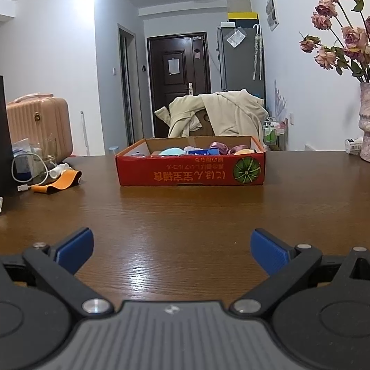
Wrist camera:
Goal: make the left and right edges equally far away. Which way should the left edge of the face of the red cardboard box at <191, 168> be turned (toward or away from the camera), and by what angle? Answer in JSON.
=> {"turn": "toward", "degrees": 7}
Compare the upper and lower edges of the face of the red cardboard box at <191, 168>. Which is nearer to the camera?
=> The upper edge.
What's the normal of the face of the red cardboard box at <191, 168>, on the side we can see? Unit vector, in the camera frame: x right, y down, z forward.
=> x=-0.14, y=0.40, z=-0.91
